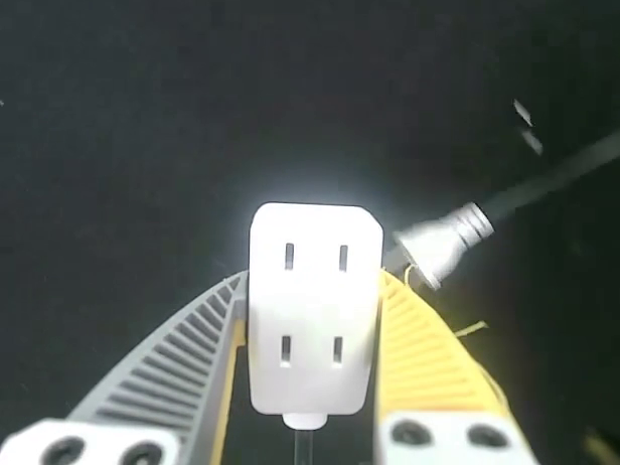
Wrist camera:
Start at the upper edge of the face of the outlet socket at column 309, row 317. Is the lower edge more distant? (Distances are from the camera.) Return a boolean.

True

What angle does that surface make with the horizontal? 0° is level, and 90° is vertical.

10 deg.

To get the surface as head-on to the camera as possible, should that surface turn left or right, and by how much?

Turn it 2 deg right.

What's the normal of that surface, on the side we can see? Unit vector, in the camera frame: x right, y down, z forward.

[-0.03, 0.20, -0.98]

